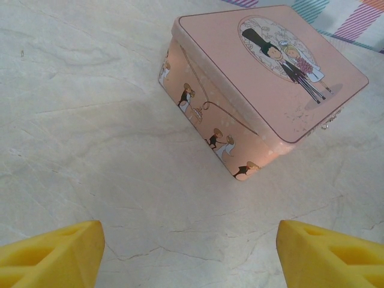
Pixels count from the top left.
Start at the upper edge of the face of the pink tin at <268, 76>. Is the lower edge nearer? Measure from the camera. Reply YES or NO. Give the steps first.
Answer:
Normal (right, down, forward): [0.35, -0.49, -0.80]
Result: YES
